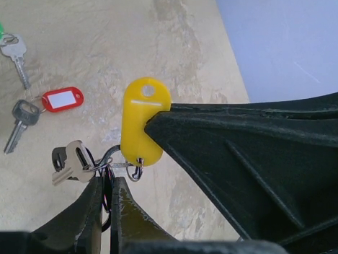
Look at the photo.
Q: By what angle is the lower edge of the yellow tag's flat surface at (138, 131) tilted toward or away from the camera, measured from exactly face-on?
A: 29° away from the camera
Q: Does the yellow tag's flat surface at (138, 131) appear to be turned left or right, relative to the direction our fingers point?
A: left
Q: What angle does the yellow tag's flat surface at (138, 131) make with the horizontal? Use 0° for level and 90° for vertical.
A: 60°
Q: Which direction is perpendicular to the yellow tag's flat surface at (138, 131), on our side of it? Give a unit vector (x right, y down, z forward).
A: [-0.01, 0.46, -0.89]
